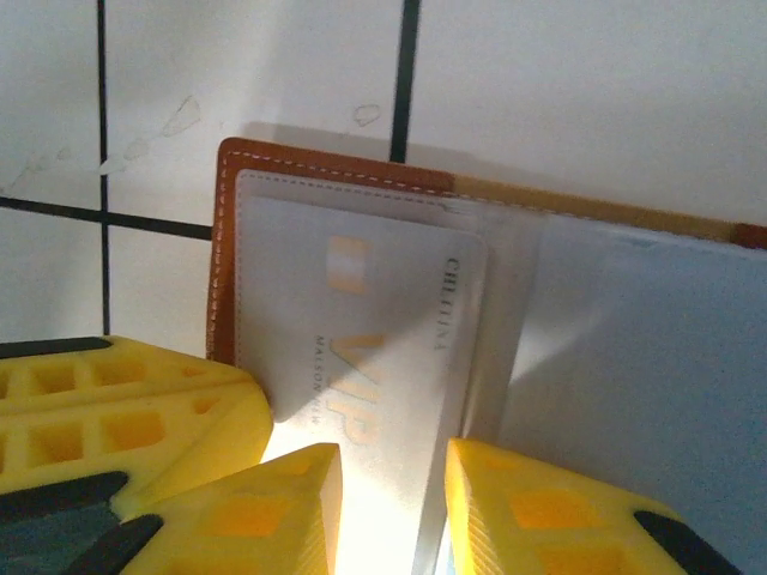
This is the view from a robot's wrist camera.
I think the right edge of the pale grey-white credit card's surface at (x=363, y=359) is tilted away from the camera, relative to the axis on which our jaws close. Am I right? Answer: nope
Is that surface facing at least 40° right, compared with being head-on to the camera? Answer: nope
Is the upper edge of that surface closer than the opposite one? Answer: yep
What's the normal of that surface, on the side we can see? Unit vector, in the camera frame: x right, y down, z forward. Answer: (-0.44, 0.11, -0.89)
